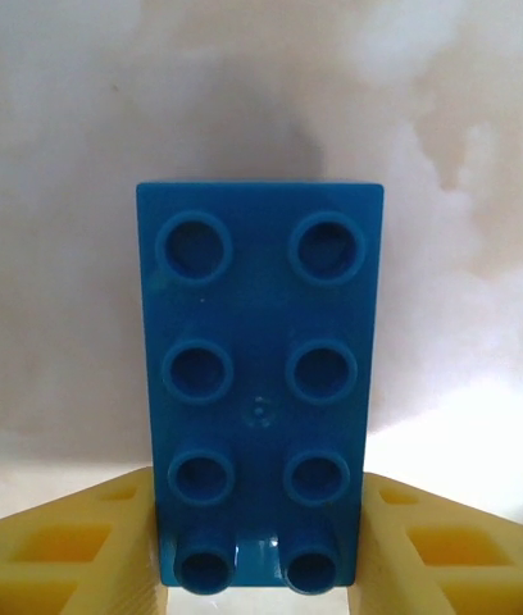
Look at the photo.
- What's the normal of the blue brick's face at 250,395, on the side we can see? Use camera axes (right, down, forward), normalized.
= (-0.03, 0.23, -0.97)
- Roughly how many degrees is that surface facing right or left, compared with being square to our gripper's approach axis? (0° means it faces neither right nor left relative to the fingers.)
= 2 degrees left
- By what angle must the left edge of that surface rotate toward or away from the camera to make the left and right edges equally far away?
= turn it 3 degrees toward the camera
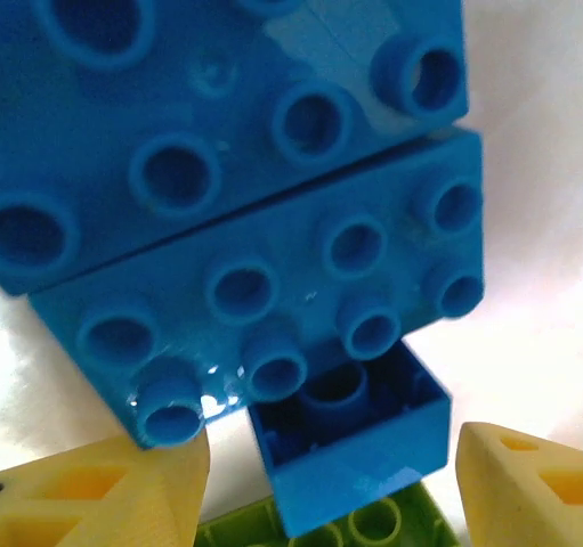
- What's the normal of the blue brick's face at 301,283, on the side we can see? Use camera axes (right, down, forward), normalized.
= (0.29, 0.46, -0.84)
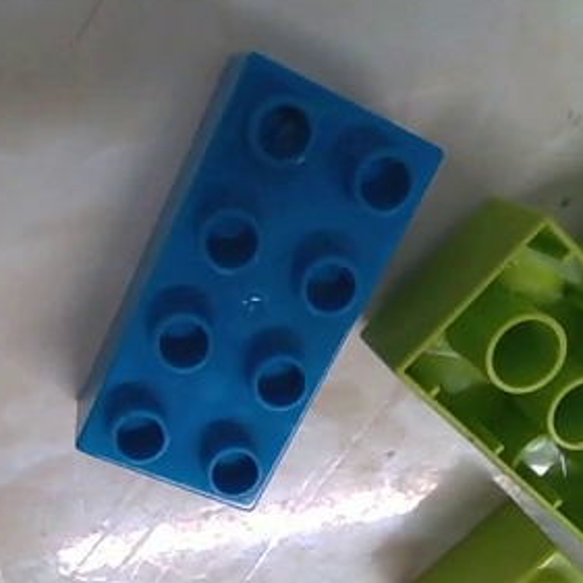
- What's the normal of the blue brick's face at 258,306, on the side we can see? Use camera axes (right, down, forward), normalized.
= (0.21, 0.24, -0.95)
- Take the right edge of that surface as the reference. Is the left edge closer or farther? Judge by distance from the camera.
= closer
